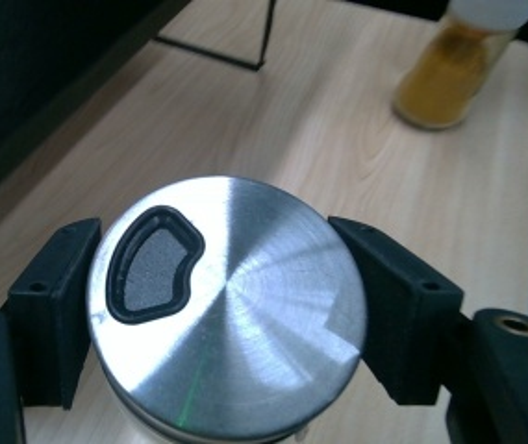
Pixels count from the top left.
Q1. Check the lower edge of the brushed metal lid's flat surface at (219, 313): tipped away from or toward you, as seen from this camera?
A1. Toward me

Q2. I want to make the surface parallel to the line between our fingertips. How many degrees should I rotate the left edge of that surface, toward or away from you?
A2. 0°

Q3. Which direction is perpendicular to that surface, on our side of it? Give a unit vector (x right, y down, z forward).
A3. x=0.19, y=-0.55, z=-0.81

